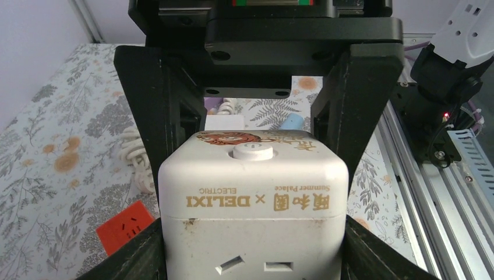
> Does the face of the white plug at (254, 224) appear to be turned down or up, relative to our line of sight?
down
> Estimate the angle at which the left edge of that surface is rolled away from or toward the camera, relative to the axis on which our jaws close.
1 degree toward the camera
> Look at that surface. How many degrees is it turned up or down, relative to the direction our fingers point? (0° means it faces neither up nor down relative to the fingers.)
13 degrees up
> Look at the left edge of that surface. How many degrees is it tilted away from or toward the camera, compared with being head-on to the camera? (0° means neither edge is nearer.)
2 degrees toward the camera
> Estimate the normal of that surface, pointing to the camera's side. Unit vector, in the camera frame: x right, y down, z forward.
x=0.00, y=0.22, z=-0.98
